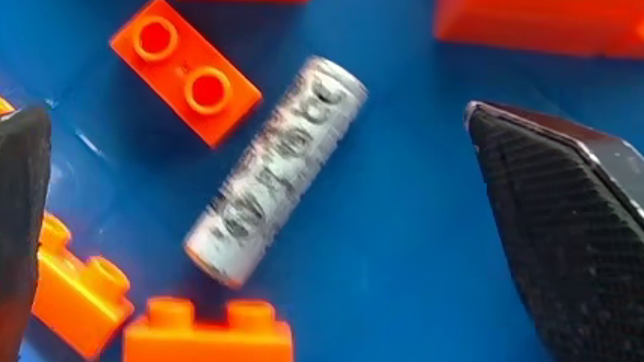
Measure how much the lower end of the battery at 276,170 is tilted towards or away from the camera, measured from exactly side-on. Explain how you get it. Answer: Ends: lower 207,273; upper 344,69
Axis, upper to lower (right, down, forward): [-0.56, 0.83, -0.05]
Result: 2° towards the camera
